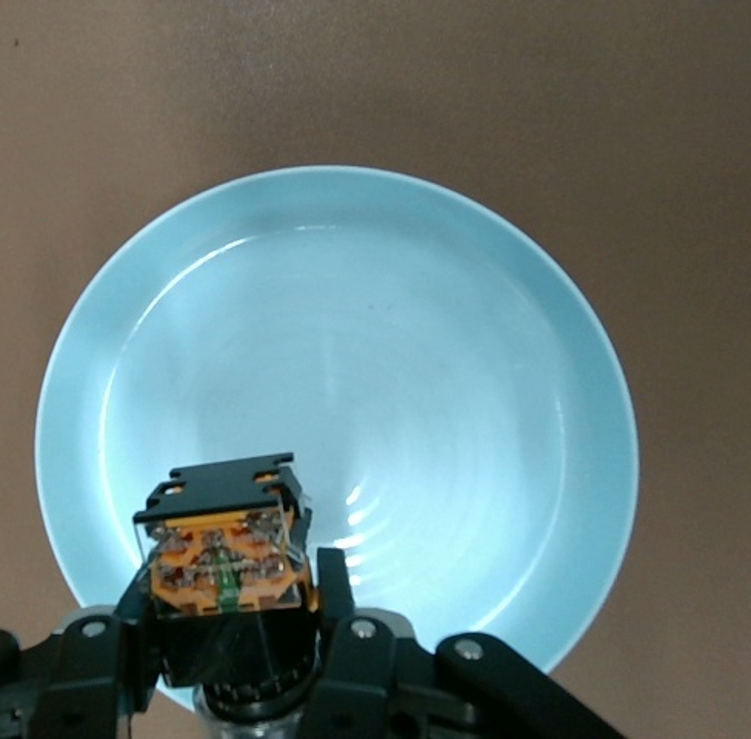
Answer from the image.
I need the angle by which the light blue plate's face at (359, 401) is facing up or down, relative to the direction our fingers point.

2 deg down

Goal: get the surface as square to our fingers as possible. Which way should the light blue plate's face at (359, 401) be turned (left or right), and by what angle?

turn it 6 deg right

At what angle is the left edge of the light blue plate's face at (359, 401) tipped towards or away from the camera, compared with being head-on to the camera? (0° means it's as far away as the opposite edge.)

2 deg towards

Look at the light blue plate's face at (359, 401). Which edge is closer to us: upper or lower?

upper

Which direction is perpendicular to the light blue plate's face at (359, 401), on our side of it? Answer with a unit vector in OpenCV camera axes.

[0.06, 0.12, -0.99]

